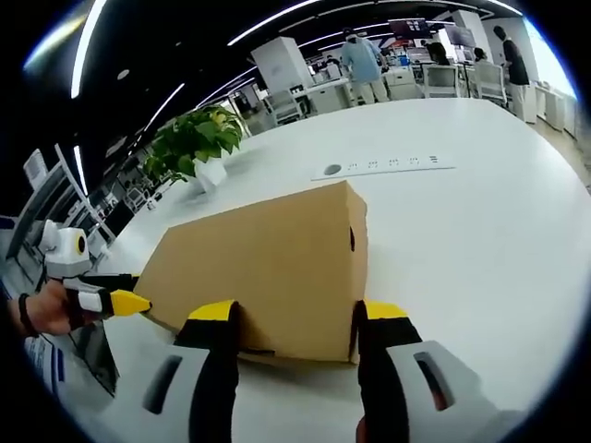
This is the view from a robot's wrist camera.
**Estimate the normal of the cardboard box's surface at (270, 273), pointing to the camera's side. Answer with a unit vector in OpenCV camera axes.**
x=-0.37, y=-0.69, z=-0.62

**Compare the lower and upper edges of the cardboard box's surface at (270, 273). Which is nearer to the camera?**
Lower

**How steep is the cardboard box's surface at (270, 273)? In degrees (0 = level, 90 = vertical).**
1°

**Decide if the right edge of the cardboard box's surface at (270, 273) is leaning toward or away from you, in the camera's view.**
Toward

